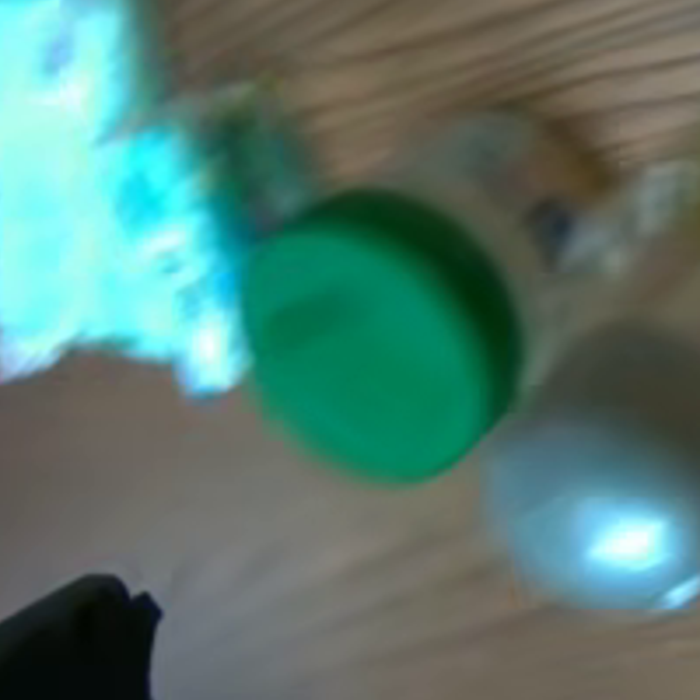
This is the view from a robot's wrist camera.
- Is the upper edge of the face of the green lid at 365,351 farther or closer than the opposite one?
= closer
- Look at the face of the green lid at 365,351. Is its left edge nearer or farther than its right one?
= farther
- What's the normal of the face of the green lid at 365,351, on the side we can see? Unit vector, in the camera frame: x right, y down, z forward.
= x=-0.55, y=0.50, z=-0.67
